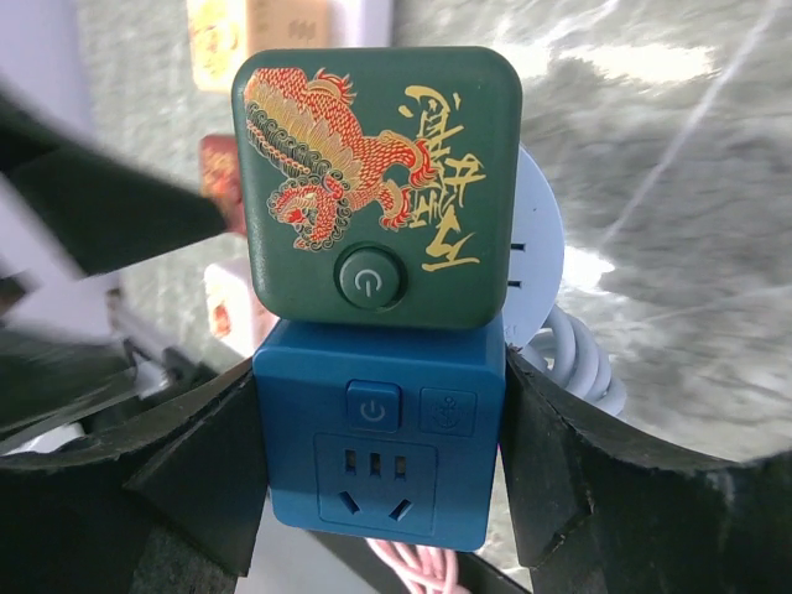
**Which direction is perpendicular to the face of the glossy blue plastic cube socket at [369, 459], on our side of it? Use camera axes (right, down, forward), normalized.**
x=-0.18, y=0.38, z=-0.91

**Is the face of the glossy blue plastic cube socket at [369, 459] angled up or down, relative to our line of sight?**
down

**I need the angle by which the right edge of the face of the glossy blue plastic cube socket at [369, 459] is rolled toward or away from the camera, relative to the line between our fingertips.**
toward by 9°

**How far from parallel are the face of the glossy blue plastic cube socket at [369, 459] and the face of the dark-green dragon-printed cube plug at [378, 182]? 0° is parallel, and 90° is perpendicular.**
2°

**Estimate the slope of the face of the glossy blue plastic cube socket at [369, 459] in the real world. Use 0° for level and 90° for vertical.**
31°

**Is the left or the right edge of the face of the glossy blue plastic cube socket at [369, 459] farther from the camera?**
left

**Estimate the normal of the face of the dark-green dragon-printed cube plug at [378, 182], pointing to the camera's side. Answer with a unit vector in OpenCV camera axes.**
x=-0.14, y=0.37, z=-0.92

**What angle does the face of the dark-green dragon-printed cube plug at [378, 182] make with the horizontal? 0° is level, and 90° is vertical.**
33°

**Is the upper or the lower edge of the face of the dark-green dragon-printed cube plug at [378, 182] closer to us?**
upper

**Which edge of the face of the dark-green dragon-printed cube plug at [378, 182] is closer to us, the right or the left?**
right

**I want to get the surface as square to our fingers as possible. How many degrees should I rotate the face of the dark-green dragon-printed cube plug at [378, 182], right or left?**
turn it right by 7°

